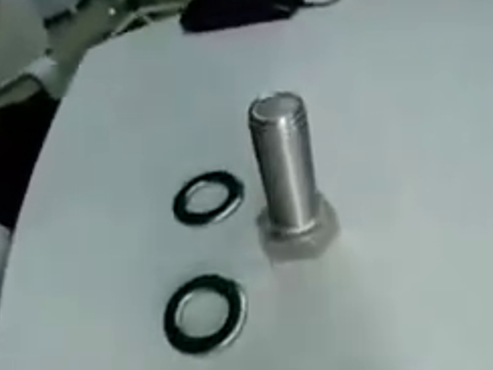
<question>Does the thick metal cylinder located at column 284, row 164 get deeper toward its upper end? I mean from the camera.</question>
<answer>no</answer>
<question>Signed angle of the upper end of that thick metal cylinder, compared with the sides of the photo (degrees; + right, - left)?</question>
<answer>-9</answer>
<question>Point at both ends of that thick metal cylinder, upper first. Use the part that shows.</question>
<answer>column 274, row 94 and column 296, row 234</answer>
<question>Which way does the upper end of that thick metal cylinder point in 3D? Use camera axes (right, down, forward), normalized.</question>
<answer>[-0.20, -0.73, -0.66]</answer>
